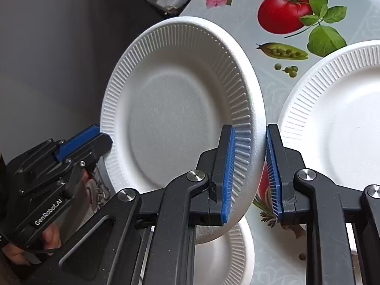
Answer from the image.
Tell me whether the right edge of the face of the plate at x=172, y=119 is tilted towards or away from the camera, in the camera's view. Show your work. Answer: Normal (right, down, forward): (-0.65, 0.10, -0.75)
Result: towards
